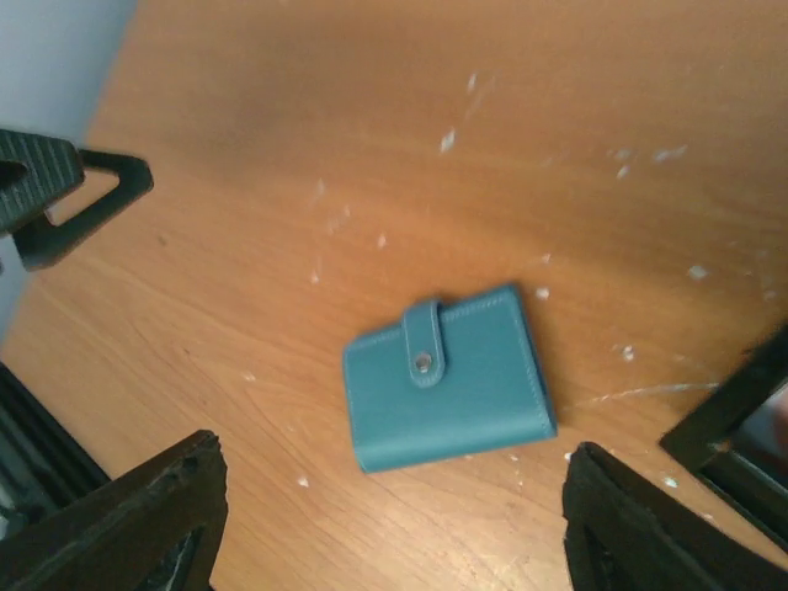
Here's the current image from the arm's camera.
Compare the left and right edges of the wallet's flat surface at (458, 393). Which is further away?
Left

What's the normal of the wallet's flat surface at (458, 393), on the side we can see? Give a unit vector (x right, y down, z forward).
[-0.48, -0.24, -0.85]

